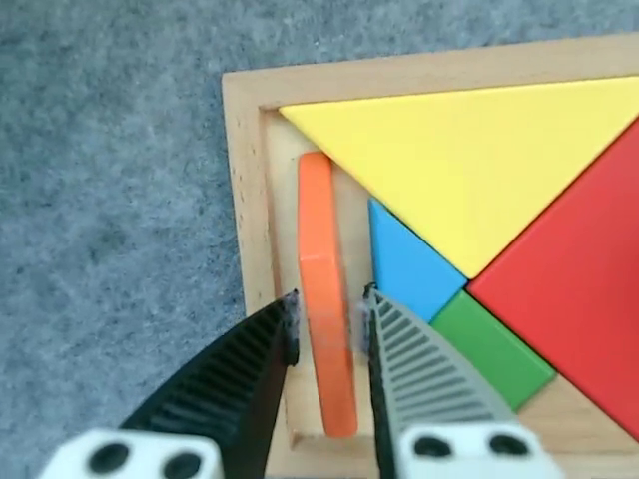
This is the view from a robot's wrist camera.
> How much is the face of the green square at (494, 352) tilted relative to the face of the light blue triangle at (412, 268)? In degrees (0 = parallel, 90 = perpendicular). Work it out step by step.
Normal (right, down, forward): [-0.09, 0.18, -0.98]
Other normal: [-0.12, 0.18, -0.98]
Result: 2°.
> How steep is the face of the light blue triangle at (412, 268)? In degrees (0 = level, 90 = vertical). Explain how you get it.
Normal (right, down, forward): [-0.12, 0.18, -0.98]
Up: [-0.16, 0.19, -0.97]
Result: 2°.
